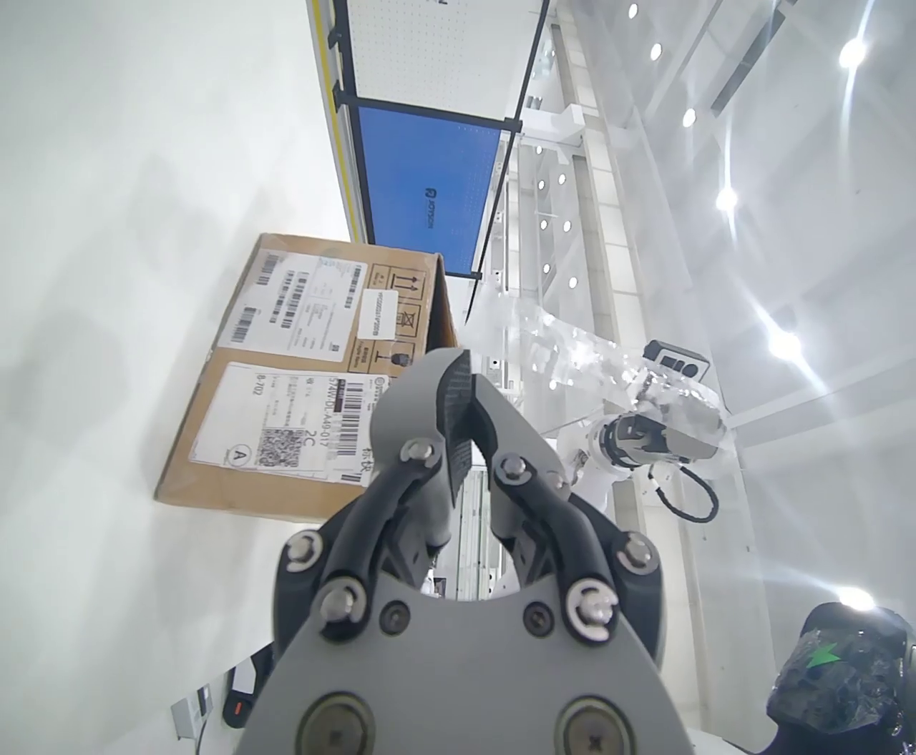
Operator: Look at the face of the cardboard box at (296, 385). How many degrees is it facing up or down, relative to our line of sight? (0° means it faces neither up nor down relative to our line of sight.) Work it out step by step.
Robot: Normal (right, down, forward): (0.10, -0.40, -0.91)
Result: up by 23 degrees
